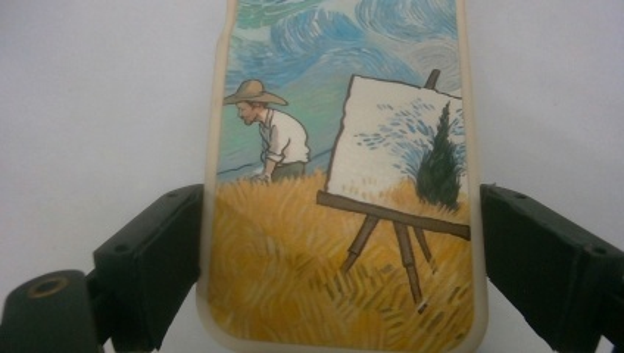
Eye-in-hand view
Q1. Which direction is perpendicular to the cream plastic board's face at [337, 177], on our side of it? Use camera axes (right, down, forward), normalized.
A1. (0.02, -0.19, -0.98)

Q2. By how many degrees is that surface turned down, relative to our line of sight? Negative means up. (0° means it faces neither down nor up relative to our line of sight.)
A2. -11

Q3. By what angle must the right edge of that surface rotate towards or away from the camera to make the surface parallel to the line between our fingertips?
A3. turn it towards the camera by 1°

